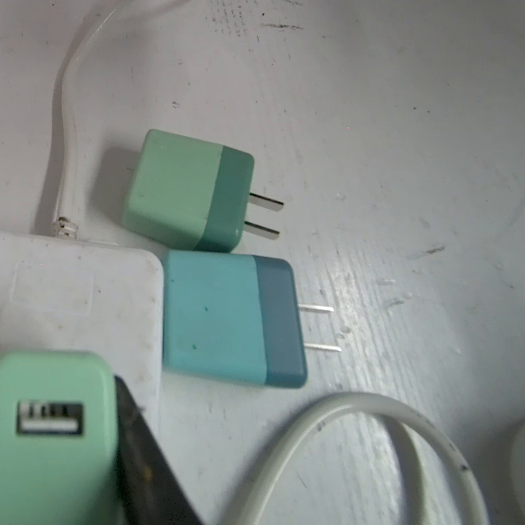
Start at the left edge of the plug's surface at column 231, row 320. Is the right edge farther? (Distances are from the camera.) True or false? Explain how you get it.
Normal (right, down, forward): [0.34, -0.28, -0.90]
Result: True.
